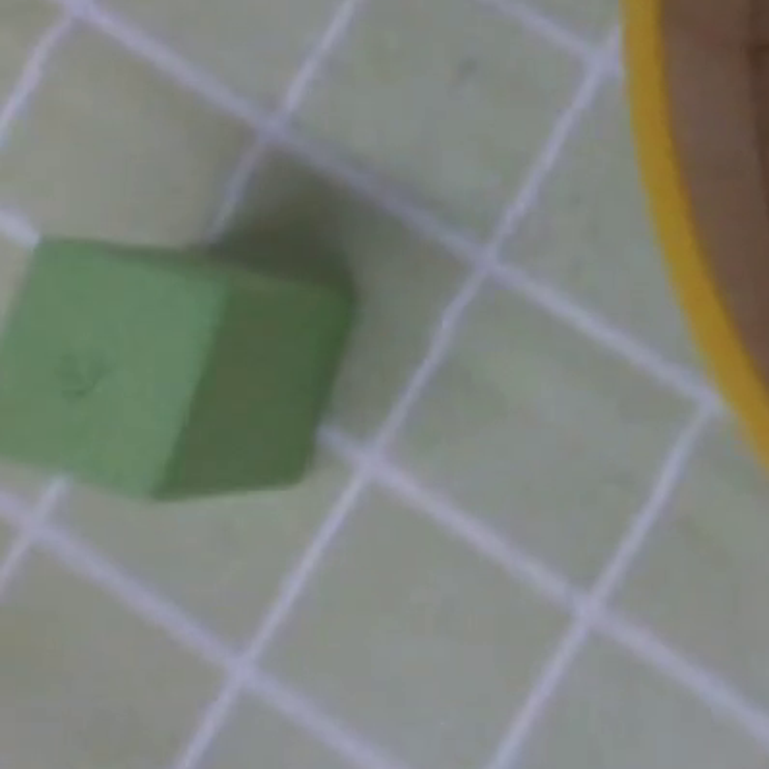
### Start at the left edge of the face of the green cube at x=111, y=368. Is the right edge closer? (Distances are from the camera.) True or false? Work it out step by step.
Normal (right, down, forward): [-0.52, -0.05, -0.85]
Result: True.

